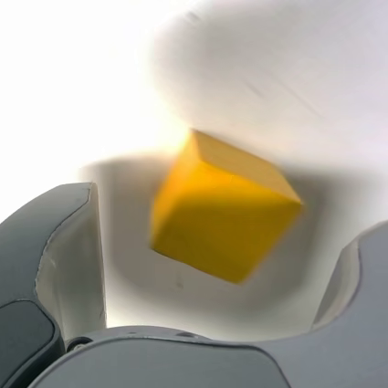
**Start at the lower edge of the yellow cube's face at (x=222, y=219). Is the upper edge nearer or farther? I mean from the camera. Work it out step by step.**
Normal (right, down, forward): x=0.06, y=0.40, z=-0.91
Result: Nearer

